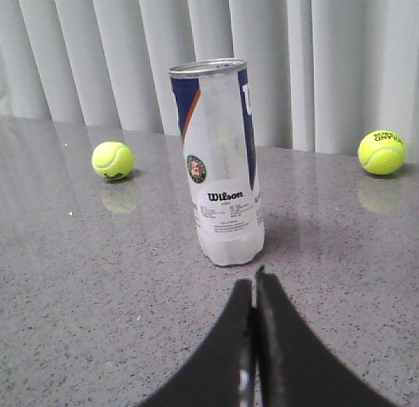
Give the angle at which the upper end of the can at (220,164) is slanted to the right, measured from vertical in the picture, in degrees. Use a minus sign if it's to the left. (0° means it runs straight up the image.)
-7

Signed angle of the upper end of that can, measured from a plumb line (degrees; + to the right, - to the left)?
0

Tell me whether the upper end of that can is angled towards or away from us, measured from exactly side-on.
Towards.

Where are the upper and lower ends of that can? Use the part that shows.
(207,59) and (233,264)

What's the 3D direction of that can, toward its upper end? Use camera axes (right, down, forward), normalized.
[-0.13, -0.86, -0.50]

